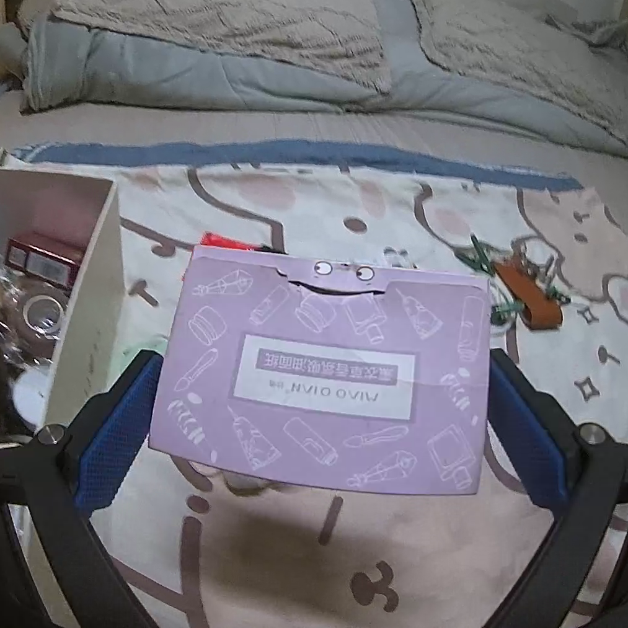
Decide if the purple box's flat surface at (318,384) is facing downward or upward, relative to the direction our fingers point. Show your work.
Normal (right, down, forward): [-0.05, -0.30, -0.95]
Fingers: [0.00, -0.43, 0.90]
Result: upward
